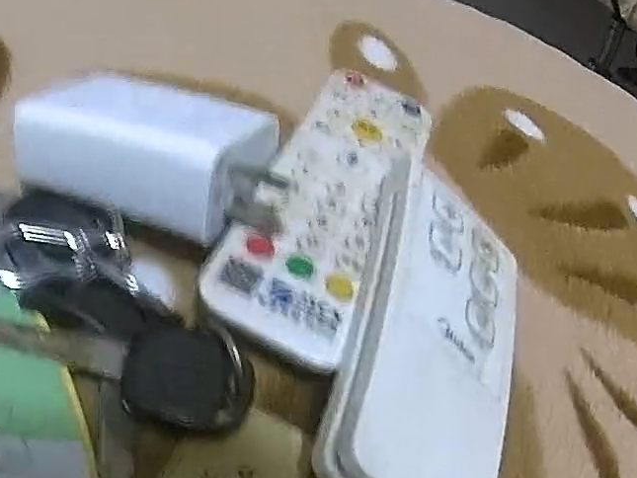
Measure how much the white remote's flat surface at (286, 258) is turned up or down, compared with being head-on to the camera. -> 42° up.
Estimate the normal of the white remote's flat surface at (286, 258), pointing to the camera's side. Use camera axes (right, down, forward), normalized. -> (0.27, -0.68, -0.68)
